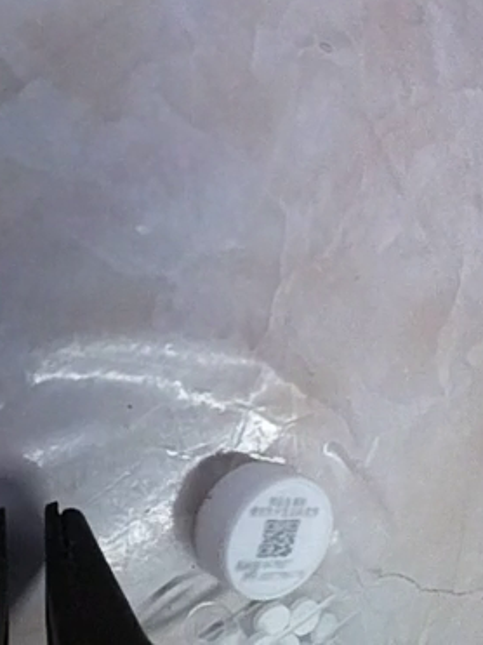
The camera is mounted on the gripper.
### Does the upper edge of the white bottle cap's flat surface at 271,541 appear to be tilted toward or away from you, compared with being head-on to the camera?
toward

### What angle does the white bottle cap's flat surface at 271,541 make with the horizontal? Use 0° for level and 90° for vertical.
7 degrees

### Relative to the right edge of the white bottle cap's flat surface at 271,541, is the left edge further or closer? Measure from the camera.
closer

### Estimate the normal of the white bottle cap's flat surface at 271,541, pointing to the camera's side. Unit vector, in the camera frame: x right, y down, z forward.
[0.44, 0.09, -0.89]

